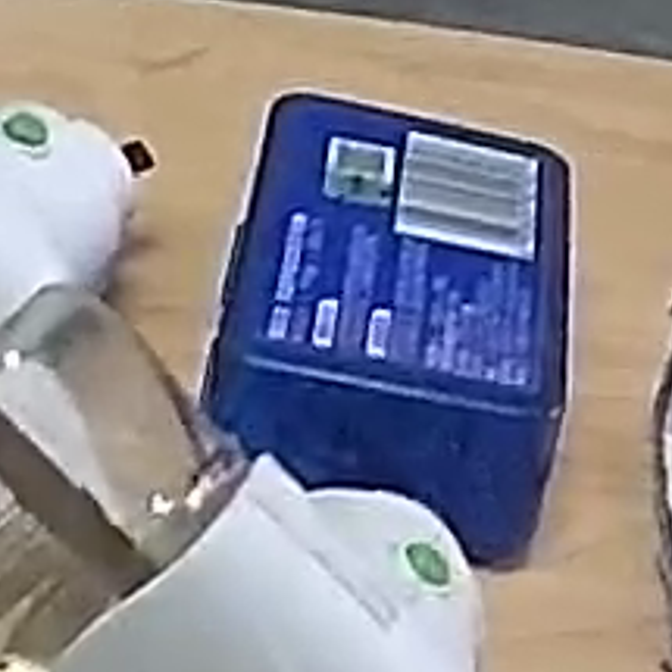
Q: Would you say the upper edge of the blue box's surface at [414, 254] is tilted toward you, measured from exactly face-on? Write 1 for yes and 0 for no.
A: 0
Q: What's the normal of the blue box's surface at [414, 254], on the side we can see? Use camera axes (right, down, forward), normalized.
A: x=0.17, y=-0.79, z=-0.59
